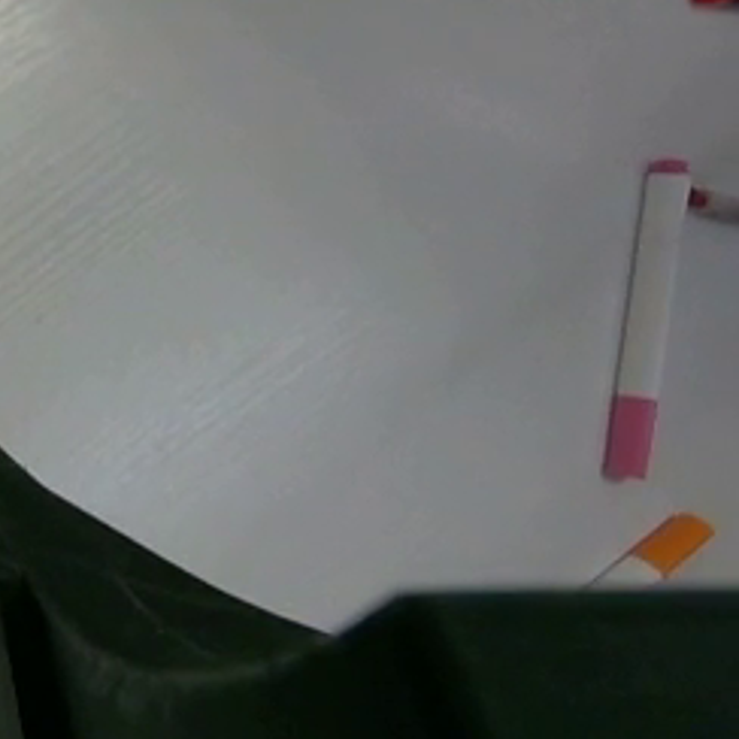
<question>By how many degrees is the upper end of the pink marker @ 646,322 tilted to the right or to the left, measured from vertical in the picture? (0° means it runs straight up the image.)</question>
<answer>8° right</answer>
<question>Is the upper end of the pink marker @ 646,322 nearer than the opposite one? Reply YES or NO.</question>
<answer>NO</answer>
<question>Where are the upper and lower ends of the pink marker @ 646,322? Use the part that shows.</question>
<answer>669,161 and 624,482</answer>
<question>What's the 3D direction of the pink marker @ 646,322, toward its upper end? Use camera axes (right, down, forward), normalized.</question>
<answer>x=0.16, y=-0.98, z=0.13</answer>
